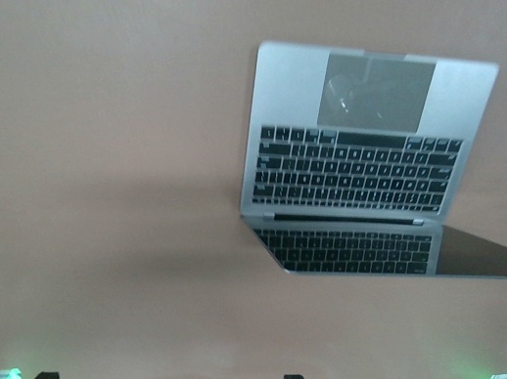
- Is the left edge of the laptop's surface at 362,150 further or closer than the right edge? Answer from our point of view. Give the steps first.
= Normal (right, down, forward): x=0.22, y=0.27, z=-0.94
Result: closer
